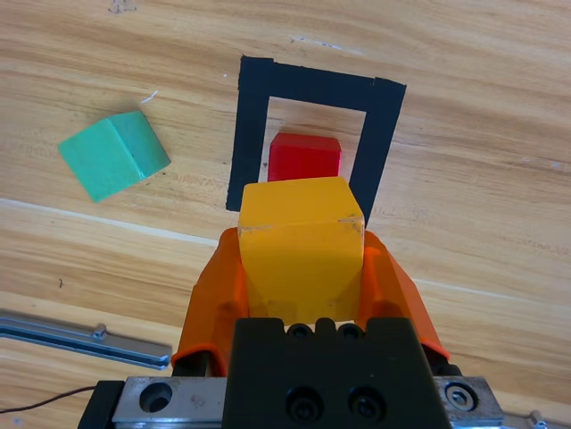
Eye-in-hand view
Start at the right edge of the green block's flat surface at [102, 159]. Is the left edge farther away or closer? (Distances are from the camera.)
Farther away
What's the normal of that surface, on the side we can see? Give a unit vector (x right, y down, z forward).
x=-0.10, y=0.35, z=-0.93
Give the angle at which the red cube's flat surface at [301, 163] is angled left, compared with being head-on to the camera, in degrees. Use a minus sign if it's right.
4
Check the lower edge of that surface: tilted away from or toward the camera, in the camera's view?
Away from the camera
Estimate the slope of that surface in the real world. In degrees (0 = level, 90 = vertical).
1 deg
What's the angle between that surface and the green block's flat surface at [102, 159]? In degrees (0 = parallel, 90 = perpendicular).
2 deg
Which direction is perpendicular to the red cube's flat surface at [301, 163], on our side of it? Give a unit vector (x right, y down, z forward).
x=-0.11, y=0.38, z=-0.92
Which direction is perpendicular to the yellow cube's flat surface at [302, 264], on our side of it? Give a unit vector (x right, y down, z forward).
x=0.05, y=0.42, z=-0.91
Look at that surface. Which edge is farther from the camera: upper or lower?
The lower edge
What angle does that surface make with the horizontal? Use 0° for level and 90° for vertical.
9 deg
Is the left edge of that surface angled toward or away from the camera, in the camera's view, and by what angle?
6 deg toward the camera
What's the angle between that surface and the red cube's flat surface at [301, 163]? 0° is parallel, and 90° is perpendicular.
9 deg
